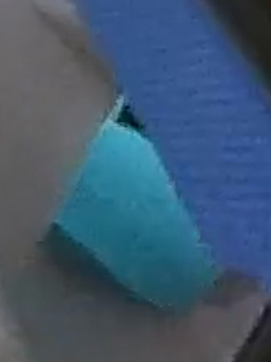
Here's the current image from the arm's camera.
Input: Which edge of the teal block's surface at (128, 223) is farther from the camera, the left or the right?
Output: the left edge
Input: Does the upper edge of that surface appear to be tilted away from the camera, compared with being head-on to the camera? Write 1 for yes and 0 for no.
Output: 0
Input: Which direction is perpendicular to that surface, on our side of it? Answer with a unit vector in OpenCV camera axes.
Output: [-0.46, 0.66, -0.59]
